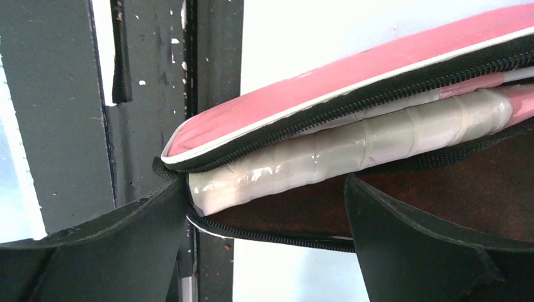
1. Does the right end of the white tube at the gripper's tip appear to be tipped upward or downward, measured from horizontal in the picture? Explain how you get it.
Ends: right x=510, y=101; left x=192, y=194
Result: Upward
